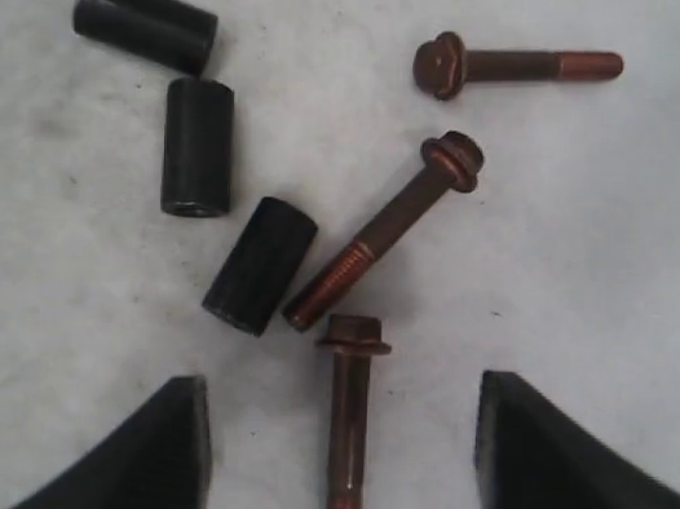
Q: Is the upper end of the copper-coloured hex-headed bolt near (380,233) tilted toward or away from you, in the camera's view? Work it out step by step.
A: Ends: upper (473,140); lower (290,324)
Axis, lower to upper (right, down, forward): (0.69, -0.69, 0.23)
Result: Away from me.
